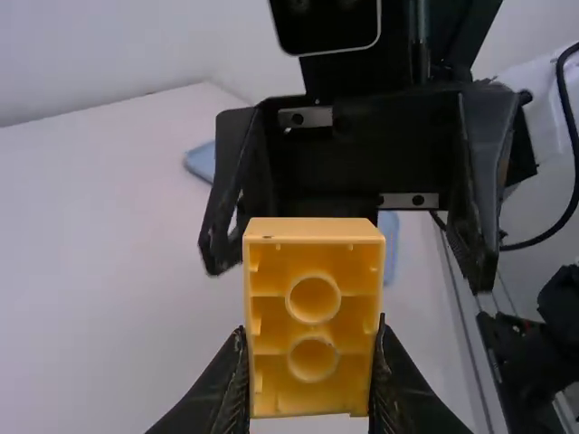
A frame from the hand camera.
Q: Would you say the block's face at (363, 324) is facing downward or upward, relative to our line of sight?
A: Downward.
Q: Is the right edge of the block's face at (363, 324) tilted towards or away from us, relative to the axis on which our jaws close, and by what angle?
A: Away from us by 2 deg.
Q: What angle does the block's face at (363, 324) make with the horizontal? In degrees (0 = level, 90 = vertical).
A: 64 deg.
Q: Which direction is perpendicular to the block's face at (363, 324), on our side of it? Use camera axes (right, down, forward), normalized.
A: (0.02, 0.10, -0.99)
